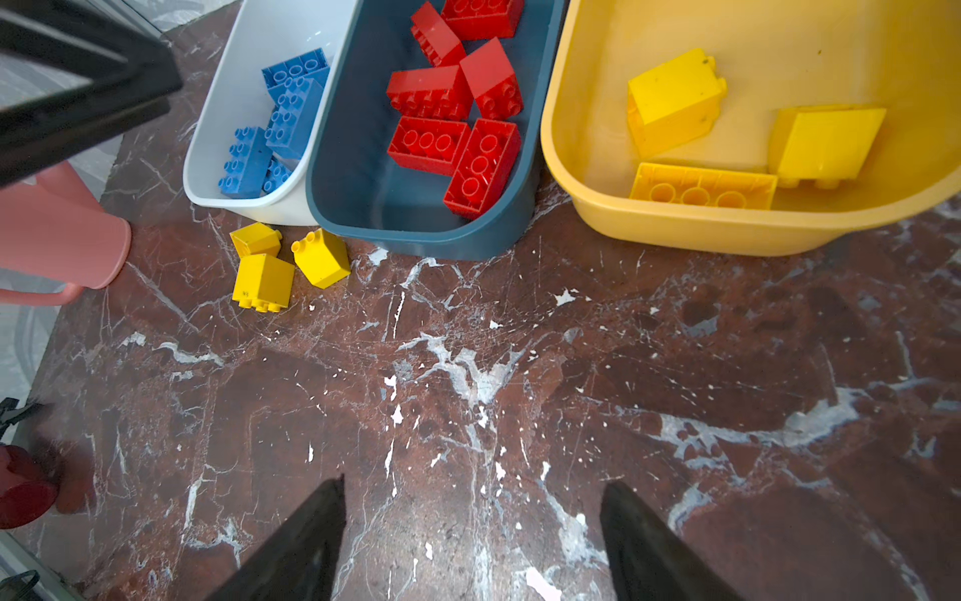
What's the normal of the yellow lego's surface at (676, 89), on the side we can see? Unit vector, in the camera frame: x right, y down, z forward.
(-0.35, -0.22, -0.91)
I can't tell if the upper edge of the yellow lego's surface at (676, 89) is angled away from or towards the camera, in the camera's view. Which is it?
Away from the camera.
